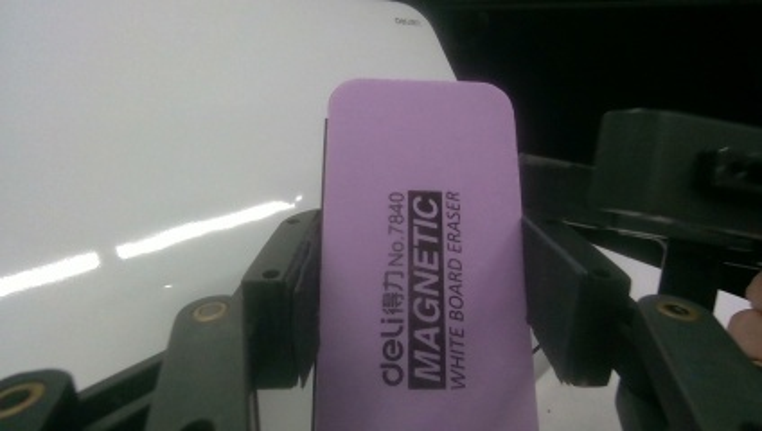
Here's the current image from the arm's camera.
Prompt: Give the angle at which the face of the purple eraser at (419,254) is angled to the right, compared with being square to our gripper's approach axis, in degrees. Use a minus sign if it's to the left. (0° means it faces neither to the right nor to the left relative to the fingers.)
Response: 0

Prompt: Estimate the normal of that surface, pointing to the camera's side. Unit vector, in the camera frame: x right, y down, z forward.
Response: x=0.00, y=-0.21, z=-0.98

